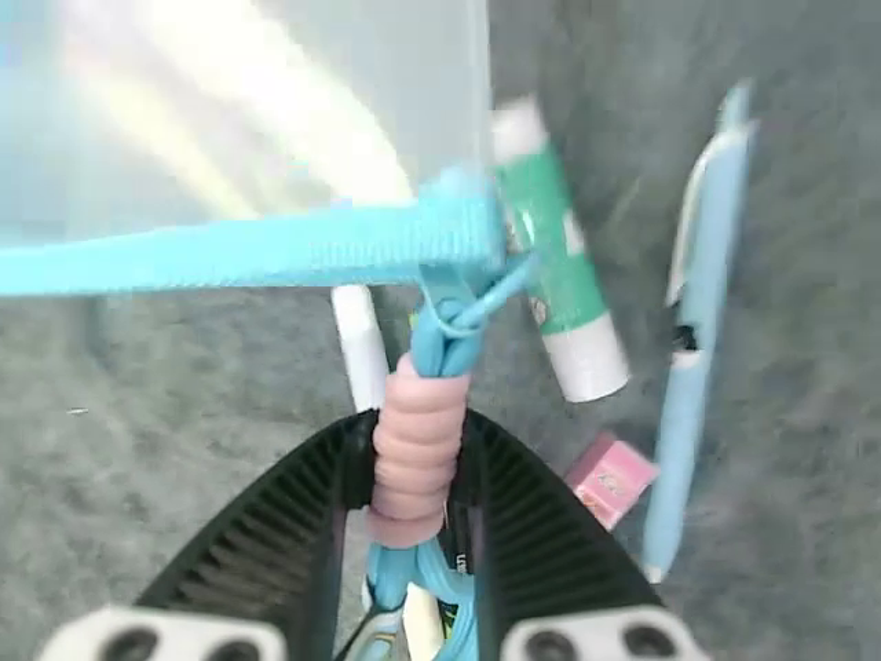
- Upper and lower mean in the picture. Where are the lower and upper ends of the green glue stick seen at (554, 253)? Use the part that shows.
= (596, 399) and (510, 100)
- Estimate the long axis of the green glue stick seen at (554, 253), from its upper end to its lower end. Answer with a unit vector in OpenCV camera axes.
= x=0.32, y=0.92, z=0.22
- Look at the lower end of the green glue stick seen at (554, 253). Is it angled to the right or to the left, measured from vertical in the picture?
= Right
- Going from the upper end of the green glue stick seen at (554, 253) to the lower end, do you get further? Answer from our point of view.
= Yes
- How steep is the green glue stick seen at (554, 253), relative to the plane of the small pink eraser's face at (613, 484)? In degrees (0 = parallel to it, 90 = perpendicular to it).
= 9°
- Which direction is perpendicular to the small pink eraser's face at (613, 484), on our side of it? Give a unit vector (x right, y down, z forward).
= x=-0.06, y=0.09, z=-0.99
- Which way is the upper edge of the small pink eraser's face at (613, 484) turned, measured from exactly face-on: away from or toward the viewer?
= Toward
